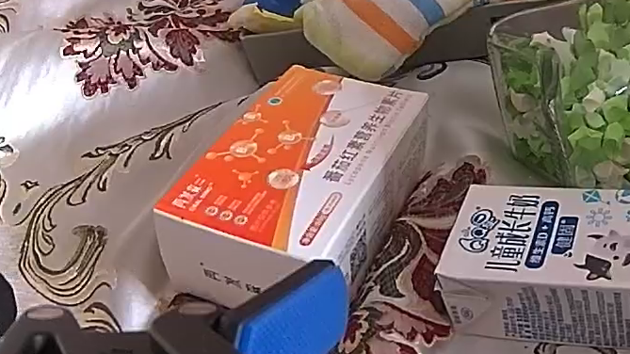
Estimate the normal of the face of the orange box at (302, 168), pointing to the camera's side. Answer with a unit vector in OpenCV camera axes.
[-0.06, -0.79, -0.61]

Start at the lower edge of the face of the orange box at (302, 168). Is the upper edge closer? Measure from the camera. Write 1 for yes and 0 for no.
0

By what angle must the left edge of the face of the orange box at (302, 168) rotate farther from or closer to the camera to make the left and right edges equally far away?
turn it 6° closer to the camera

